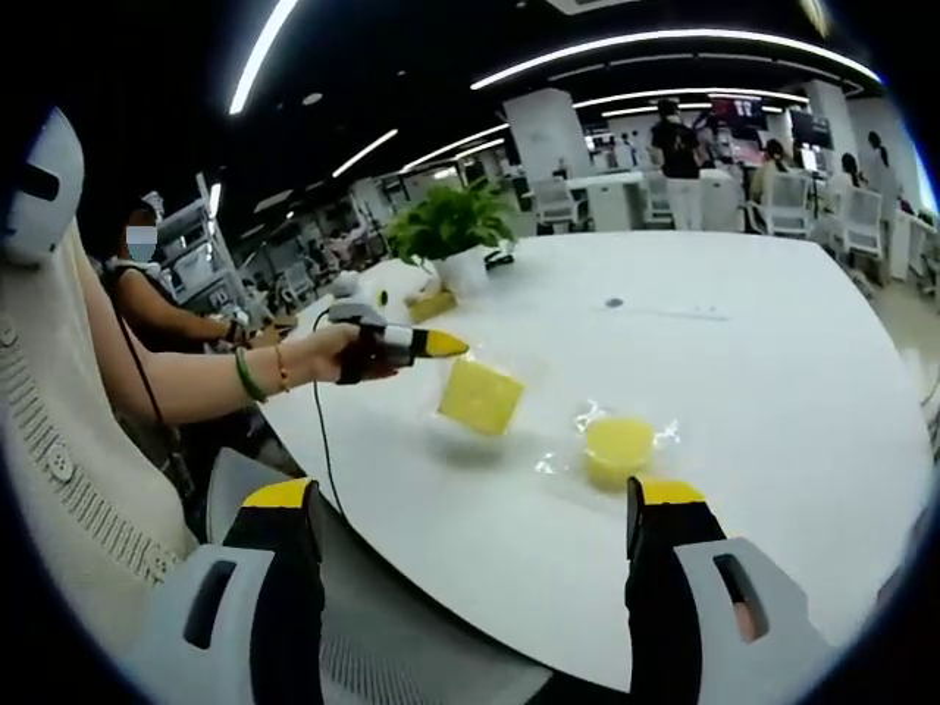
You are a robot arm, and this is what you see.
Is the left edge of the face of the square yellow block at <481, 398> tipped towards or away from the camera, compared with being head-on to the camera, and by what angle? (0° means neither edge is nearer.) 4 degrees away from the camera
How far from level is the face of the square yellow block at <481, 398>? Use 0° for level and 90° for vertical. 55 degrees
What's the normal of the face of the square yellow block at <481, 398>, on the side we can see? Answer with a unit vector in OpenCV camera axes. (-0.10, -0.06, -0.99)
